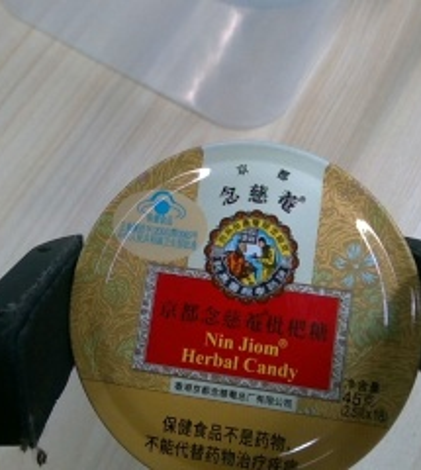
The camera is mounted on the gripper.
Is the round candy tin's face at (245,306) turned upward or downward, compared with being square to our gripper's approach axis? upward
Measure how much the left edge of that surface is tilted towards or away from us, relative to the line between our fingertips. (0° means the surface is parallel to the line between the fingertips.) 3° away from us
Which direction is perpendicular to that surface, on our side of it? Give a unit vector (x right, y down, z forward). [-0.02, -0.08, -1.00]
